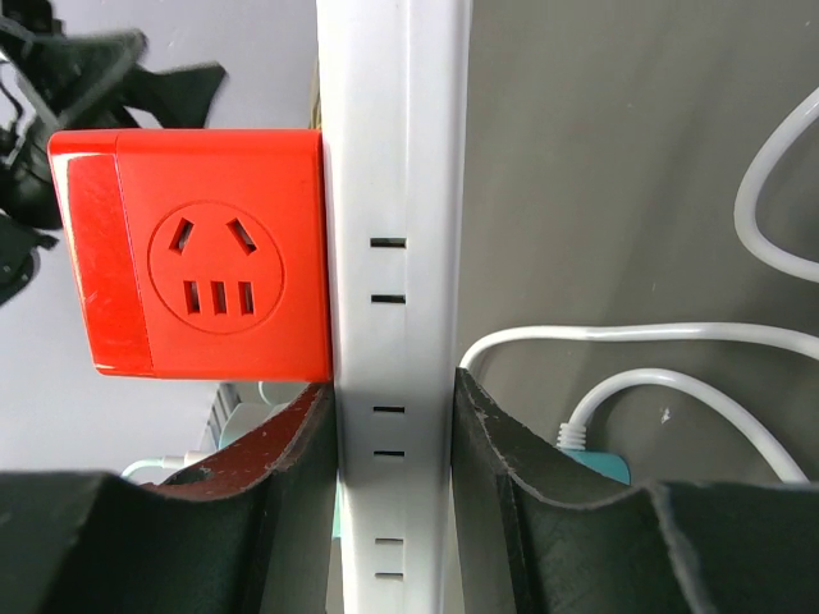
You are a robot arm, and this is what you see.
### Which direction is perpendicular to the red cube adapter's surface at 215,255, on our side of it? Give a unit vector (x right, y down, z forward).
x=0.00, y=0.34, z=-0.94

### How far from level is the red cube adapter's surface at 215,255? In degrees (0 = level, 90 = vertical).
62 deg

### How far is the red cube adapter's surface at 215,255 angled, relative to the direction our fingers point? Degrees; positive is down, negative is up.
-30

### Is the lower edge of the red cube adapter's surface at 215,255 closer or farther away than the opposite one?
Farther away

